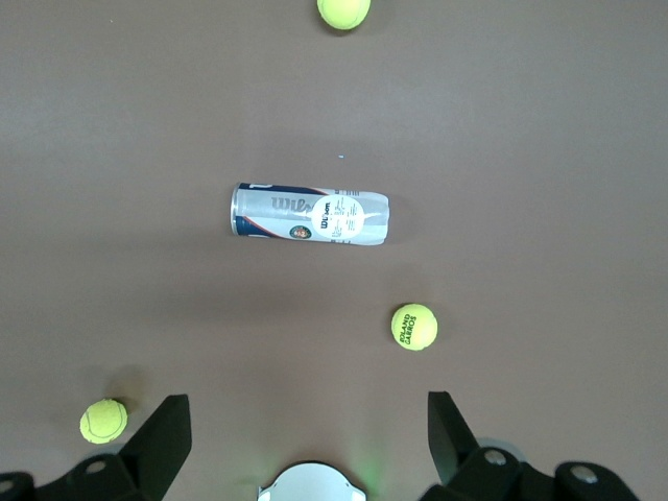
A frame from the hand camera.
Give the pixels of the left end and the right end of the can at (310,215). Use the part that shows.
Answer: (230,207) and (388,222)
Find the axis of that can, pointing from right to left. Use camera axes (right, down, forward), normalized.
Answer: (-1.00, -0.09, -0.01)
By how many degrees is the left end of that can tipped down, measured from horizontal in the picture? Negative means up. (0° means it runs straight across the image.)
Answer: -5
